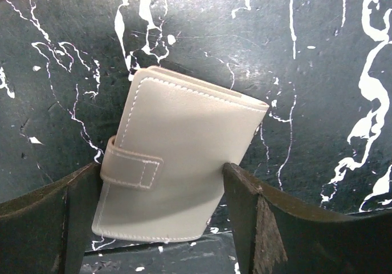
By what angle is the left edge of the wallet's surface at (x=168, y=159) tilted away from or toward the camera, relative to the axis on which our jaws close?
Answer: 11 degrees toward the camera
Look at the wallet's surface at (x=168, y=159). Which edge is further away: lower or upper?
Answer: The lower edge
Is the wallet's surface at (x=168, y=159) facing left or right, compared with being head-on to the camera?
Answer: Right
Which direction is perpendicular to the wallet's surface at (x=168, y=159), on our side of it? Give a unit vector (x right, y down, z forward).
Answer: (0.29, 0.39, -0.87)
